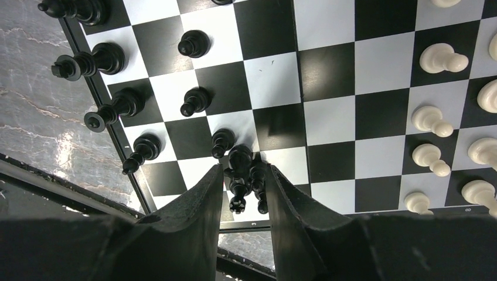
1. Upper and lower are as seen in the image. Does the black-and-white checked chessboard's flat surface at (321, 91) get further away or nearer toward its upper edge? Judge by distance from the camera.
nearer
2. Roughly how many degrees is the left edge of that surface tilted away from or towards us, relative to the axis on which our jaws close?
away by 6 deg
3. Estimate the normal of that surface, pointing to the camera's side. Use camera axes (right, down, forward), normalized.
x=-0.10, y=0.44, z=-0.89
